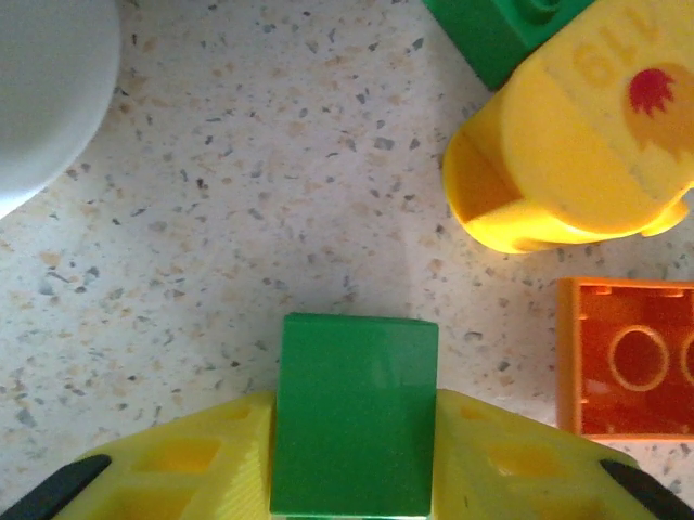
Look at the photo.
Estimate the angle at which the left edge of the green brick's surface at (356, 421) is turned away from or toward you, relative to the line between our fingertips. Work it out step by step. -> Normal (right, down, forward): [0.07, -0.12, -0.99]
Line between the fingertips: [1.00, 0.00, -0.02]
Result: 5 degrees toward
